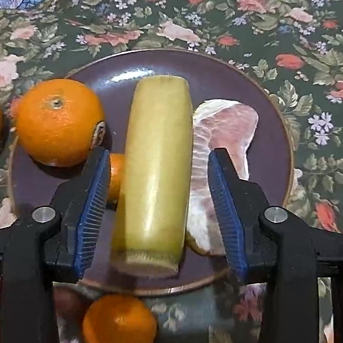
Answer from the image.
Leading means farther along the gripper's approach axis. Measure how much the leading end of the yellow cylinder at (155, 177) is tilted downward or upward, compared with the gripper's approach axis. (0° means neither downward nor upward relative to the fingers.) Upward by 39 degrees
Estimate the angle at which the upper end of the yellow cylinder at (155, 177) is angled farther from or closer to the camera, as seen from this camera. Farther from the camera by 21 degrees
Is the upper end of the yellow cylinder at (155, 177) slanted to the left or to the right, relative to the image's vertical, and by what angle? To the right by 5 degrees
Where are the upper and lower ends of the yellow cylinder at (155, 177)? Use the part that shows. (164, 74) and (145, 278)
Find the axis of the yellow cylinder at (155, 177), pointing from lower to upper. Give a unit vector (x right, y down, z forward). x=0.06, y=-0.94, z=0.34
